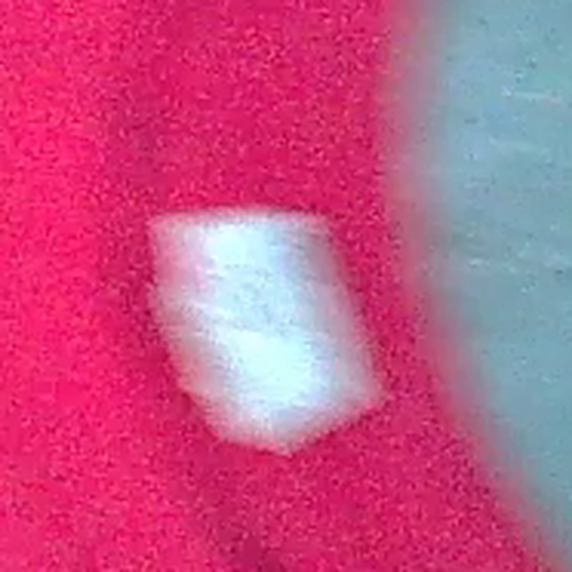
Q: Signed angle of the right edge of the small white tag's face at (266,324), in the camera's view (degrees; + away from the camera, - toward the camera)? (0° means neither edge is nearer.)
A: -2
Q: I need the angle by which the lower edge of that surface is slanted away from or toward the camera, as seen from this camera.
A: 2 degrees toward
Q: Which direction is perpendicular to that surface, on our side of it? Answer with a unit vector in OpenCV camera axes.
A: (-0.02, -0.06, -1.00)
